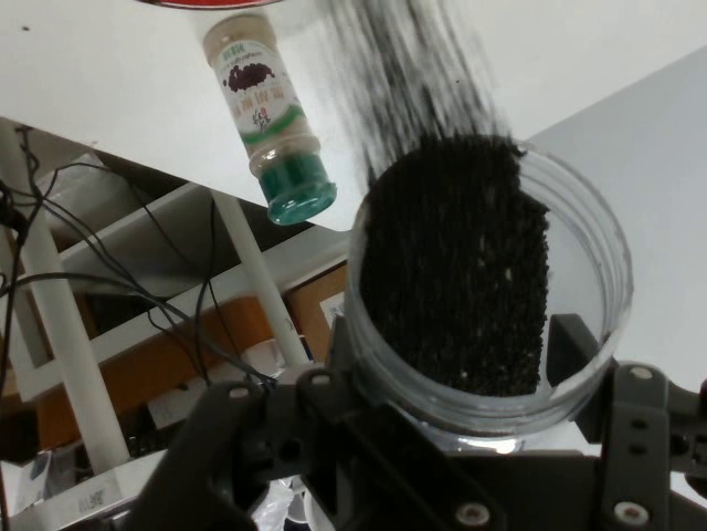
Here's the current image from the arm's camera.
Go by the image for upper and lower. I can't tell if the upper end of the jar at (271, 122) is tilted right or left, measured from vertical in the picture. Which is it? left
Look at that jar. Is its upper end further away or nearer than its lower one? further away
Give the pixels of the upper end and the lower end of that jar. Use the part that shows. (233, 16) and (305, 220)
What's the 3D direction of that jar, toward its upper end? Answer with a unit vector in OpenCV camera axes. [-0.33, -0.92, 0.18]
